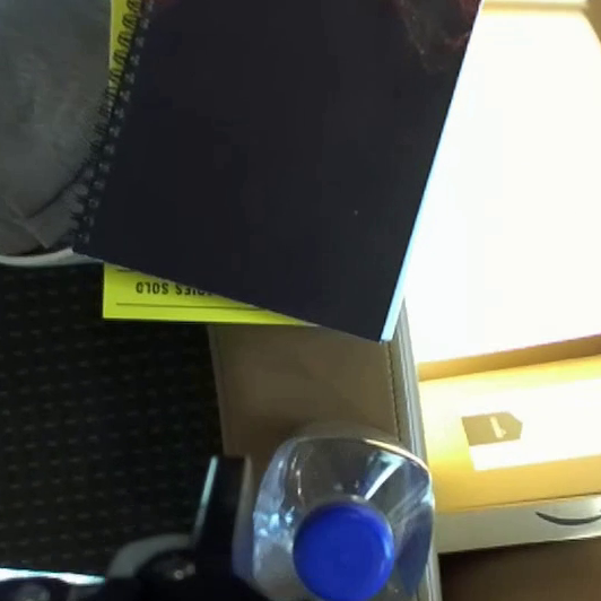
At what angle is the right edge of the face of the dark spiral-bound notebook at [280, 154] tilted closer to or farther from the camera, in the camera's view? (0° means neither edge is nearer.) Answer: closer to the camera by 4°
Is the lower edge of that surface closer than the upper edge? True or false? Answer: true
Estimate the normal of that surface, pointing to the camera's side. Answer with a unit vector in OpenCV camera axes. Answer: [-0.05, -0.09, -0.99]
